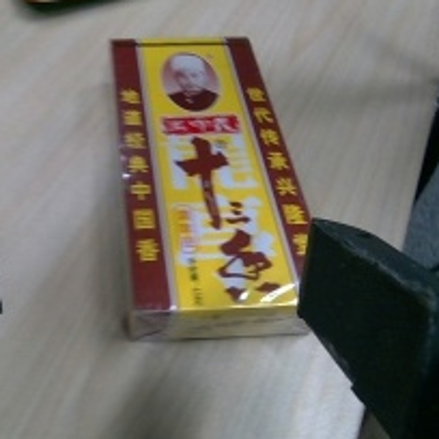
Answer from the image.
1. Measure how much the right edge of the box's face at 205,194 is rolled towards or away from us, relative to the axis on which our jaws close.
1 deg away from us
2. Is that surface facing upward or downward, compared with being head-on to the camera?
upward
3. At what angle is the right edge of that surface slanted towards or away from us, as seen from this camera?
13 deg away from us
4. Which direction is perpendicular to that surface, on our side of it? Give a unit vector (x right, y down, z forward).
[0.21, -0.54, -0.81]
